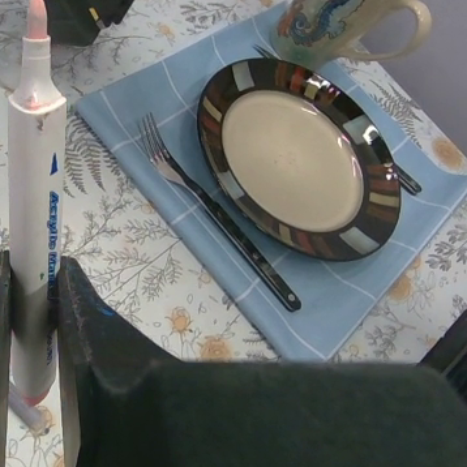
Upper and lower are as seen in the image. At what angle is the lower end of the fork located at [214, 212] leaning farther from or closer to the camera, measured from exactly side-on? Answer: 0°.
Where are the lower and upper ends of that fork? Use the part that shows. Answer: [301, 307] and [134, 126]
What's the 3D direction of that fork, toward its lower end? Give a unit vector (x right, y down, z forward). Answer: [0.66, 0.75, 0.05]
